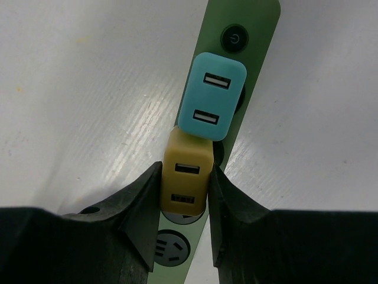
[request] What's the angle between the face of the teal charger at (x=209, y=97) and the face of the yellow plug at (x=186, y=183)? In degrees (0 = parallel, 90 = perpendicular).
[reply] 3°
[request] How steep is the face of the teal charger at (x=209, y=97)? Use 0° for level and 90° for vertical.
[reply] 3°
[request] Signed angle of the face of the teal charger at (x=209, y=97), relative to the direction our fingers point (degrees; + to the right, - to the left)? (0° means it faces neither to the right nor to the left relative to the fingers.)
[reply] -4
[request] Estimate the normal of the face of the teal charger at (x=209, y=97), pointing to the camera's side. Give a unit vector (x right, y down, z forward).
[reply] x=-0.09, y=0.32, z=-0.94
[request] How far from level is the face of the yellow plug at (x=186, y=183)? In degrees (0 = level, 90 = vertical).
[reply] 3°
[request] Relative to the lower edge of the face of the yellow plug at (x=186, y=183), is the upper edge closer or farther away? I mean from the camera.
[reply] closer
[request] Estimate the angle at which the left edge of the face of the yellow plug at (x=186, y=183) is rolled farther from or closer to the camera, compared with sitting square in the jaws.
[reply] 1° farther from the camera
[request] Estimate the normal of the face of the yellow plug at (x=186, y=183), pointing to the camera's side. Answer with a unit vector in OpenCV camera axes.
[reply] x=-0.04, y=0.33, z=-0.94
